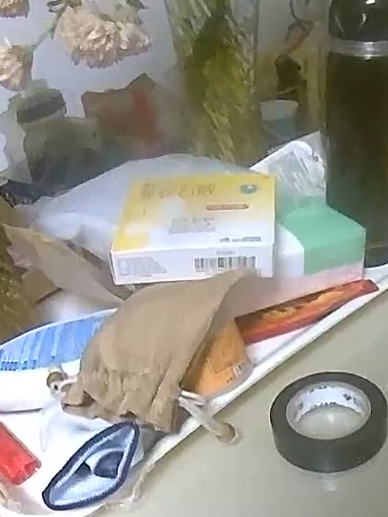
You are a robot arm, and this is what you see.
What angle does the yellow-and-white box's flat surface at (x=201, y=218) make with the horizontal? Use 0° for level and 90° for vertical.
9°
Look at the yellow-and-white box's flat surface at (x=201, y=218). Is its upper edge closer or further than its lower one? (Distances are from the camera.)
further
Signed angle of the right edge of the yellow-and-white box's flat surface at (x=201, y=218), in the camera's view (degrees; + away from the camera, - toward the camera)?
-7
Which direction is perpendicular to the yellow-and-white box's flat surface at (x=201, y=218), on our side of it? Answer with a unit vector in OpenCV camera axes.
(-0.08, -0.81, -0.59)
